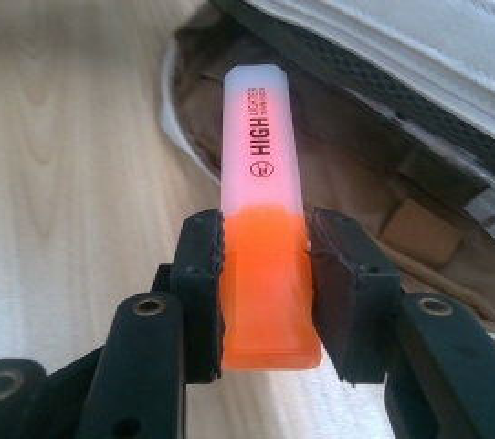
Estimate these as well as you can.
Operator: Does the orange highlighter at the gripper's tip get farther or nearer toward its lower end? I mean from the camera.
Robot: nearer
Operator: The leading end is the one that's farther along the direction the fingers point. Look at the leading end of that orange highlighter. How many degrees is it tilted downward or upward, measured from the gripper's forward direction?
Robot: 38 degrees up
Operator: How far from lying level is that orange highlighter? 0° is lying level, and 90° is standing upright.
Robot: 6 degrees
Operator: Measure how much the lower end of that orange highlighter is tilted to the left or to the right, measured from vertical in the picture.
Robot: 2 degrees right
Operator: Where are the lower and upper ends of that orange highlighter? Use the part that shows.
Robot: x=268, y=369 and x=256, y=65
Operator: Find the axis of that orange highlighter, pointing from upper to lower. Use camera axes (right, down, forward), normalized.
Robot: (0.01, 0.83, -0.56)
